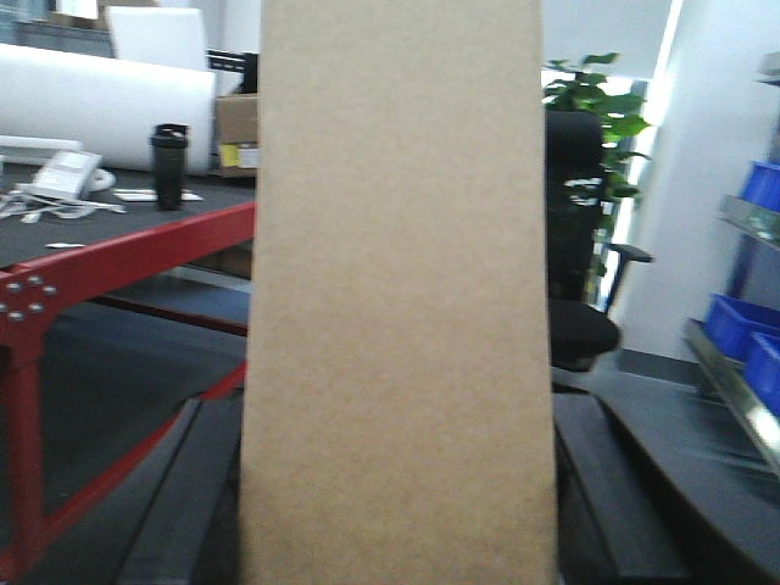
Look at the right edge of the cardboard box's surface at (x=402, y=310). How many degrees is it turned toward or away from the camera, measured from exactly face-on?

2 deg away.

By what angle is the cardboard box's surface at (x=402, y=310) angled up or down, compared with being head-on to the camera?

3 deg up.

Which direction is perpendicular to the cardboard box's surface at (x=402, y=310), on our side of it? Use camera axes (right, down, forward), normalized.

x=0.02, y=-0.08, z=-1.00

